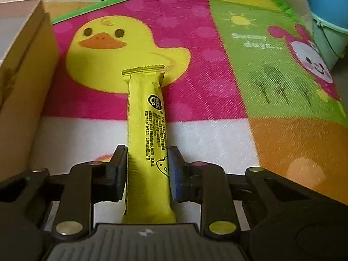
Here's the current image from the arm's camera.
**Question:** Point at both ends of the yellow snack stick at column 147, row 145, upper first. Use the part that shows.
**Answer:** column 144, row 64 and column 150, row 224

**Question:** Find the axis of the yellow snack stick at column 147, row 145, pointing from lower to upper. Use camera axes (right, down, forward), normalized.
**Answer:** (-0.09, -0.83, 0.55)

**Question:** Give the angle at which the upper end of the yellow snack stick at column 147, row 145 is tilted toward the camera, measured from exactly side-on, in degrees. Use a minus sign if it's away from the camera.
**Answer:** -34

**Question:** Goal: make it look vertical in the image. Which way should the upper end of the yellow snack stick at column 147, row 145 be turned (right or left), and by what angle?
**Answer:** turn it right by 2°

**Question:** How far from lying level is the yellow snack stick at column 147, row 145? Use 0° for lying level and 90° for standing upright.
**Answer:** 2°

